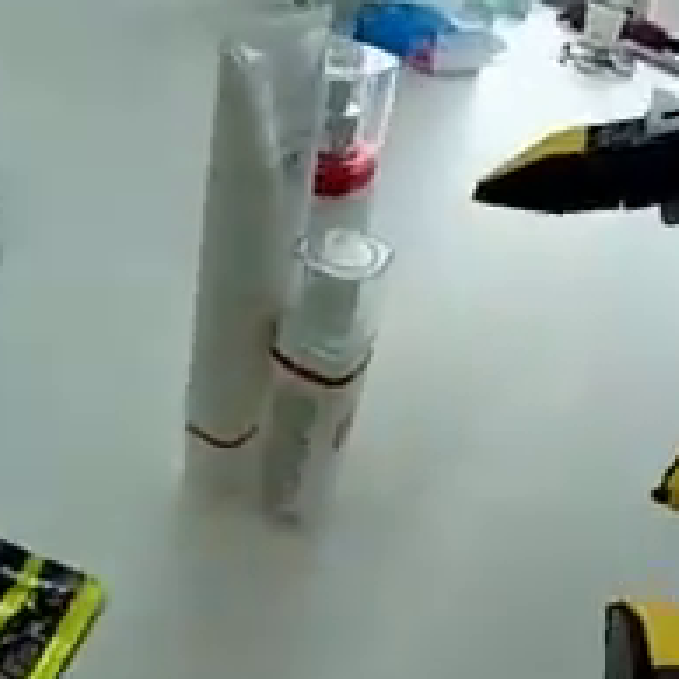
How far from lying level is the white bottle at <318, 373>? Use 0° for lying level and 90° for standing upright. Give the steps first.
Ends: lower <284, 517>; upper <350, 228>
Axis, upper to lower (right, down, forward): (-0.19, 0.81, 0.55)
Up: (0.18, -0.78, -0.60)
Result: 86°.
